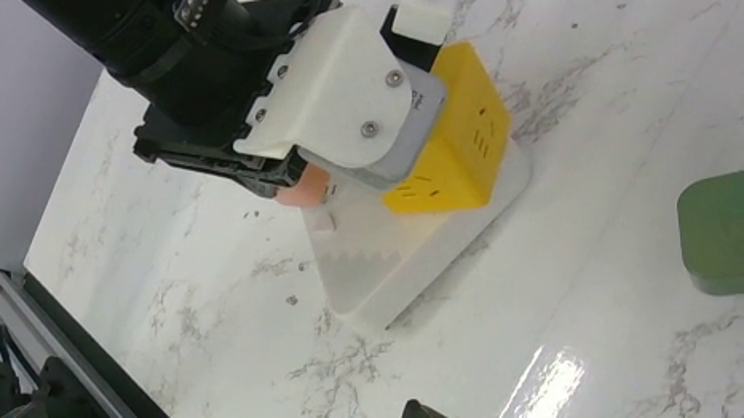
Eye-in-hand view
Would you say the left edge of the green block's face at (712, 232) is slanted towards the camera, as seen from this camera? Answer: No
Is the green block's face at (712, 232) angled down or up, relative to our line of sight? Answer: Up
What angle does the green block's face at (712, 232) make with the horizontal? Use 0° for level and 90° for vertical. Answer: 1°
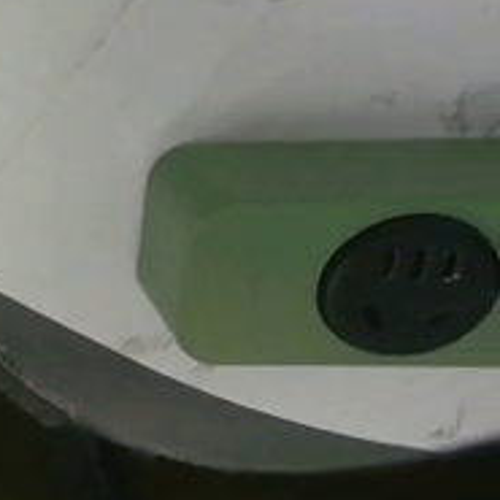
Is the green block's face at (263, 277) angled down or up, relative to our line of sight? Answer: Down
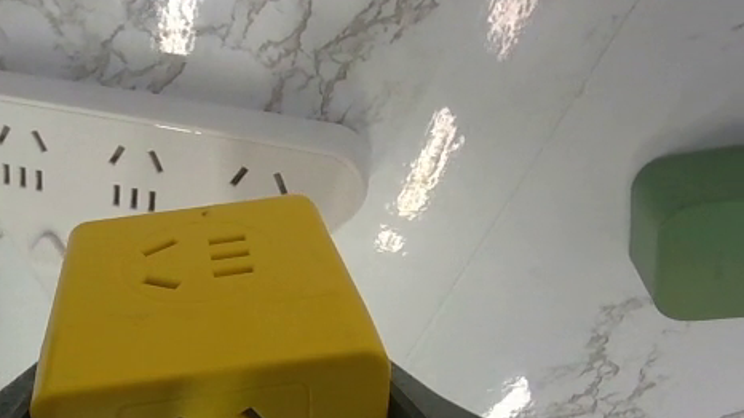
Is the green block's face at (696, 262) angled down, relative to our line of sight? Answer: Yes
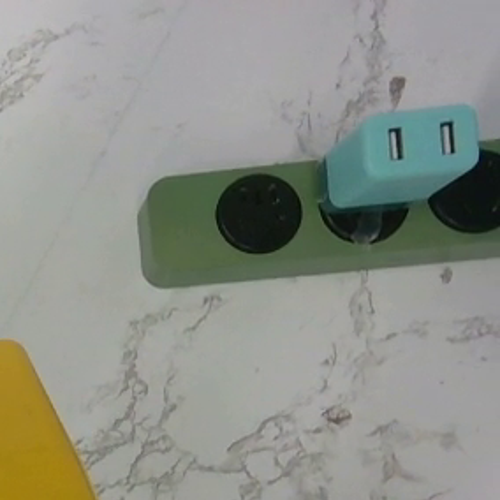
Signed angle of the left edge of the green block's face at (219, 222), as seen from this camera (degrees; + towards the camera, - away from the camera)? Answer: 11
